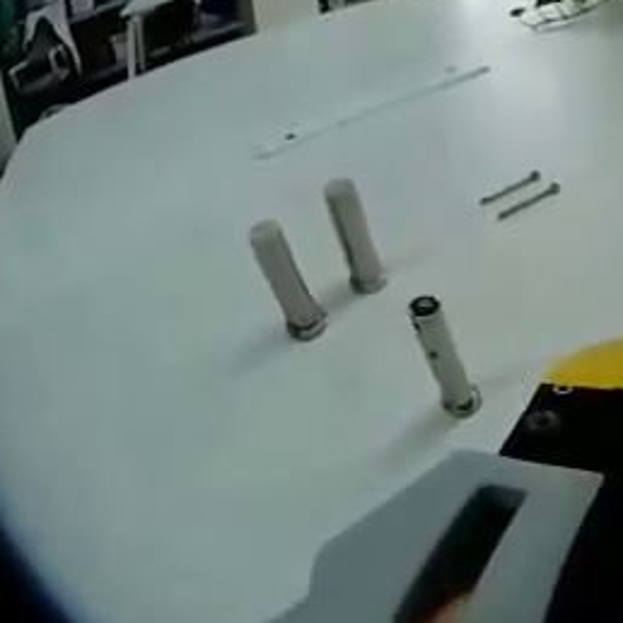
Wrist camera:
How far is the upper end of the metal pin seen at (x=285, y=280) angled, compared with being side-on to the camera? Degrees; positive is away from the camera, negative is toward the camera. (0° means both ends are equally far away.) -34
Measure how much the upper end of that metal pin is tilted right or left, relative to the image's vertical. 26 deg left
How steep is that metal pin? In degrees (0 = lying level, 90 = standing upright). 88 deg
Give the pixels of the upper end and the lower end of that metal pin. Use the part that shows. (x=259, y=223) and (x=315, y=336)
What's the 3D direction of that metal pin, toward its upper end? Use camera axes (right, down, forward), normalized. x=-0.36, y=-0.71, z=-0.60
